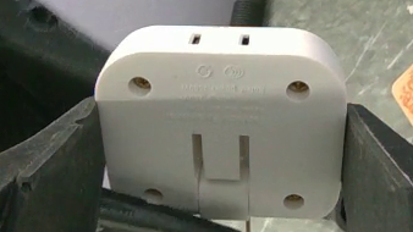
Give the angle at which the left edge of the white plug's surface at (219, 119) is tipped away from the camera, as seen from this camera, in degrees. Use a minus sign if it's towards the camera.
6
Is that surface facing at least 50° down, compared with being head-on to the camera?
No
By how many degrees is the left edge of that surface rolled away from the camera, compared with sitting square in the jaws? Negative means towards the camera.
1
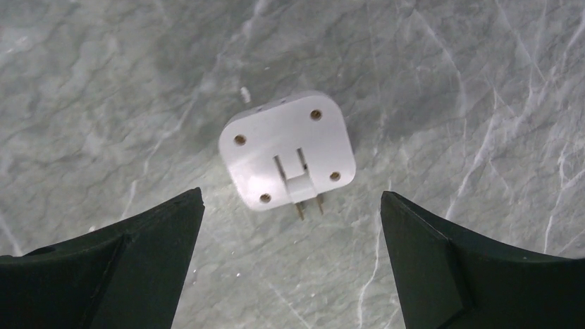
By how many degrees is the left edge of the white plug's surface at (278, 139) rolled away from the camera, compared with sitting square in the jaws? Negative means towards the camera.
-4
